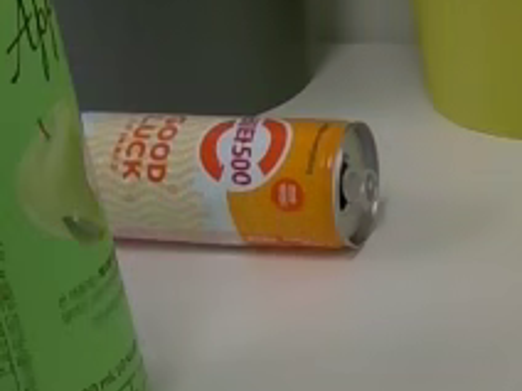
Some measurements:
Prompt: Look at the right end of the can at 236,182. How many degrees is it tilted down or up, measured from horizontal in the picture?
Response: Down by 4 degrees.

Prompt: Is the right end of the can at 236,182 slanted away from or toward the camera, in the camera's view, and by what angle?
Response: Toward by 25 degrees.

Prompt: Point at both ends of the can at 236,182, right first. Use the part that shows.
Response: 378,192 and 80,172

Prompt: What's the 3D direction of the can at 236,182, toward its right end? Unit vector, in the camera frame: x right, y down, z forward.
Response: [0.92, 0.07, -0.39]

